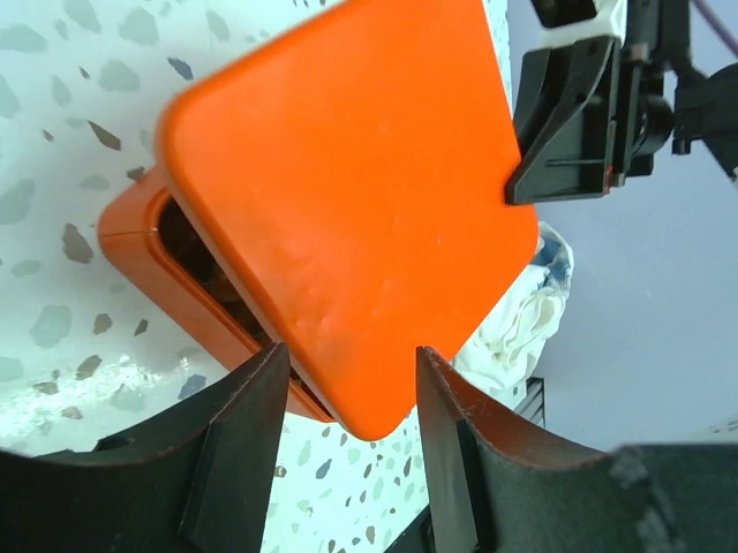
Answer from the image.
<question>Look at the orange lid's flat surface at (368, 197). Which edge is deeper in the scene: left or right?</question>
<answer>the right edge</answer>
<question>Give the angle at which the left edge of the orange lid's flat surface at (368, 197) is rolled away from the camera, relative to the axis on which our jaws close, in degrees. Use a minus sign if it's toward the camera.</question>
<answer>-42</answer>
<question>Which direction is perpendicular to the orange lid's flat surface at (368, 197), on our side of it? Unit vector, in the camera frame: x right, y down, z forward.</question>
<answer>[0.67, 0.12, -0.74]</answer>
